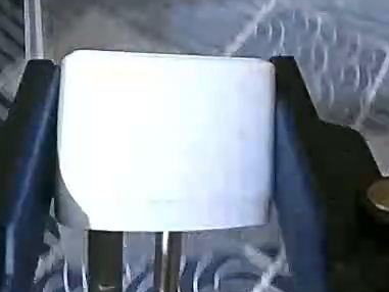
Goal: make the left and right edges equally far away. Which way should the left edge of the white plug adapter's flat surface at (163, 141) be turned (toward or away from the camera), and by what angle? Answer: turn it 4° away from the camera
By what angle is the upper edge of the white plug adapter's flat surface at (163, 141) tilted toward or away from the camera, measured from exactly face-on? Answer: 3° toward the camera
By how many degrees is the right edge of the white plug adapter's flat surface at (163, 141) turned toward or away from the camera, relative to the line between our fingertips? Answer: 3° away from the camera
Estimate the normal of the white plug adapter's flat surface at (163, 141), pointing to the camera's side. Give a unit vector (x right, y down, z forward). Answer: (0.12, 0.07, -0.99)
